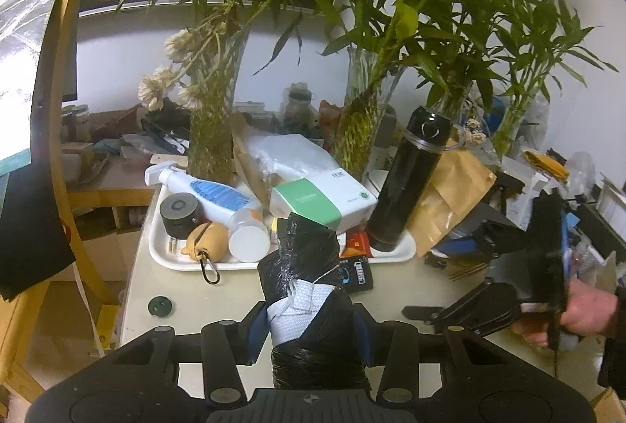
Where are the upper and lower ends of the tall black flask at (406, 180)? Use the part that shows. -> (434, 111) and (375, 249)
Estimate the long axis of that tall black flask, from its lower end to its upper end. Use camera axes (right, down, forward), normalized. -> (0.22, -0.80, -0.55)
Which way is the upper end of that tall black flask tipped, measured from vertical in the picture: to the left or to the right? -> Right.
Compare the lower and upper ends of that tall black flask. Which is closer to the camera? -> Upper.
